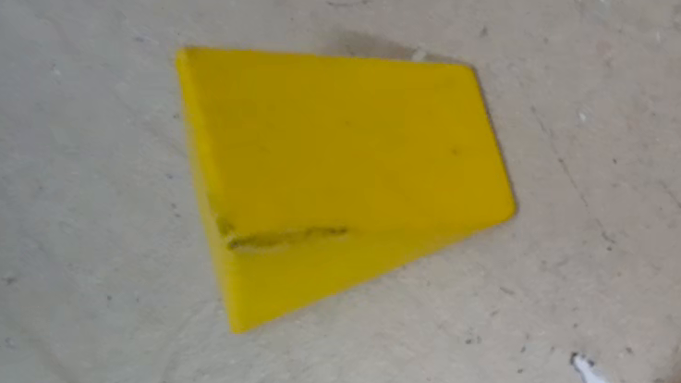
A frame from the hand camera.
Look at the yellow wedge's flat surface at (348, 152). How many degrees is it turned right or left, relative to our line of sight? 9 degrees right
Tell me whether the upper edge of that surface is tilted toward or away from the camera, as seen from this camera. Away
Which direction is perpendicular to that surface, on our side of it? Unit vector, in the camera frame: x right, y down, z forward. x=0.12, y=-0.39, z=-0.91
